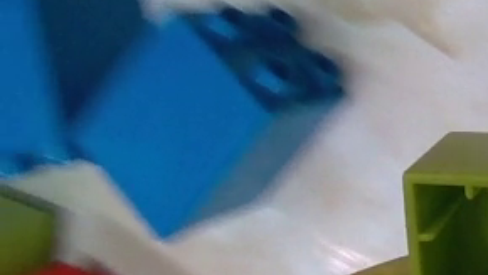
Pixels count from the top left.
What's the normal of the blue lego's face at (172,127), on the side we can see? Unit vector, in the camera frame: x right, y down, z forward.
x=-0.62, y=0.14, z=-0.78

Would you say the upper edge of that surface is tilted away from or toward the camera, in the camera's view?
toward the camera

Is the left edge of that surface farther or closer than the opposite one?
farther

